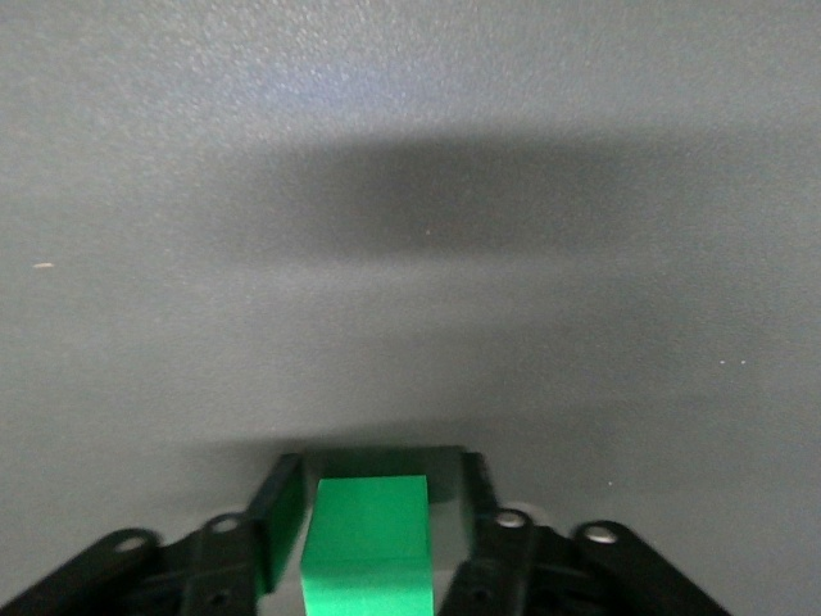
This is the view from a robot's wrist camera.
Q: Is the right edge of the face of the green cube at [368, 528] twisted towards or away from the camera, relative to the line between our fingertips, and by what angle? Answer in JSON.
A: {"direction": "none", "degrees": 0}
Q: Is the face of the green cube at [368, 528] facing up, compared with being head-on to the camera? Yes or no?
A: yes
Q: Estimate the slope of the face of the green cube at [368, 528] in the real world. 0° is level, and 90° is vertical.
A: 87 degrees
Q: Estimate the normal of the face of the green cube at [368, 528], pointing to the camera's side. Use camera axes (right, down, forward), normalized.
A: x=-0.02, y=-0.93, z=-0.36
